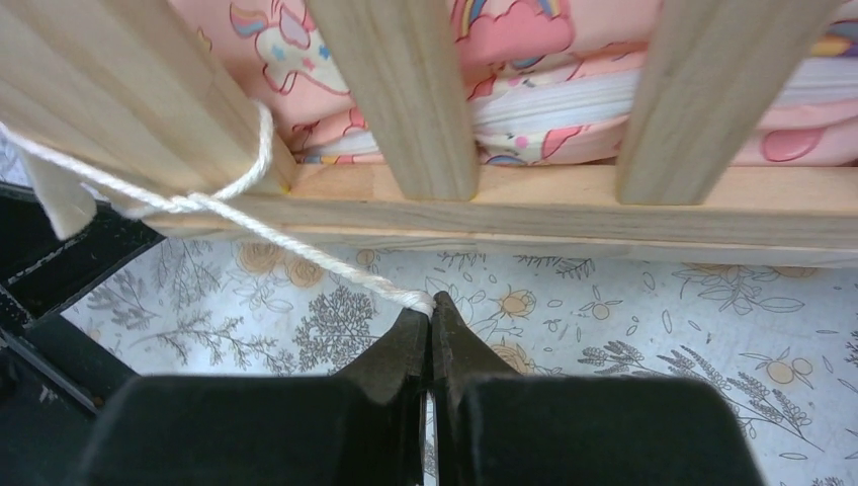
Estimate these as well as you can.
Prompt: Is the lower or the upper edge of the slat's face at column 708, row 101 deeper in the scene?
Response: the lower edge

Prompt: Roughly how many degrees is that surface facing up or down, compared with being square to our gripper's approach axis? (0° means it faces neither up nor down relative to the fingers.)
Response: down by 17 degrees

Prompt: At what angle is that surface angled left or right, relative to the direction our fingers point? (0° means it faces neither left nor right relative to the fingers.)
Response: left by 10 degrees

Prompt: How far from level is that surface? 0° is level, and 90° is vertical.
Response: 90 degrees

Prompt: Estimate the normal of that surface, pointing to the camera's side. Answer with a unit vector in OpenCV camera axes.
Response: (-0.17, 0.90, -0.40)

